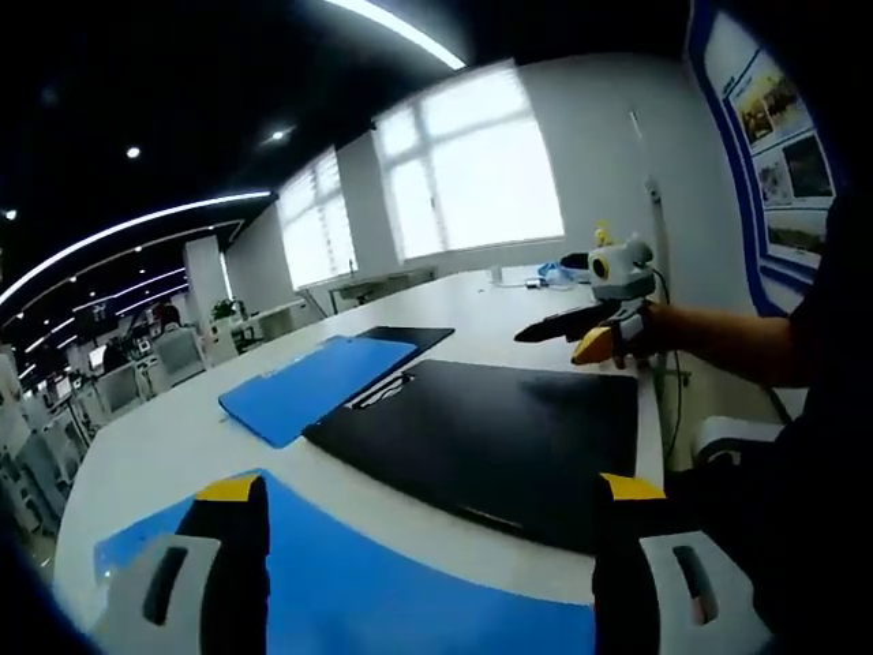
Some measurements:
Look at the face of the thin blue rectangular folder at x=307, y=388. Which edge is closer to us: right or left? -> Right.
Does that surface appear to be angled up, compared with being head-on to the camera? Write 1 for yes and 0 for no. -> 1
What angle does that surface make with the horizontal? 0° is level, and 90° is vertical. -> 7 deg.
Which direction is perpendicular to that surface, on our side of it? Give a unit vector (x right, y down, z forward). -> (-0.10, -0.94, -0.33)
